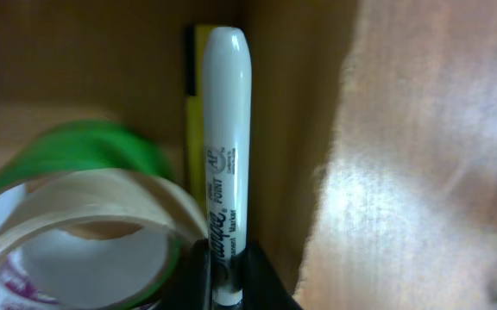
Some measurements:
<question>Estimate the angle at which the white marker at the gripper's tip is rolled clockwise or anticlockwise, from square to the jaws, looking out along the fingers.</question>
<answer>0 degrees</answer>
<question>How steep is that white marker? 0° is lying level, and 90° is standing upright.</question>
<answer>2 degrees</answer>
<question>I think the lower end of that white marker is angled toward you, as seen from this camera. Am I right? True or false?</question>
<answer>false</answer>
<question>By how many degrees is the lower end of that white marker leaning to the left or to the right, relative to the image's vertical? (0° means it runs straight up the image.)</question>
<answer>0 degrees</answer>
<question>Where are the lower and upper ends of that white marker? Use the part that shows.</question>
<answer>(227,306) and (225,27)</answer>
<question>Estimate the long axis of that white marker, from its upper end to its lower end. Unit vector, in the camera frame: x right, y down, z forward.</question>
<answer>x=-0.03, y=0.91, z=0.41</answer>
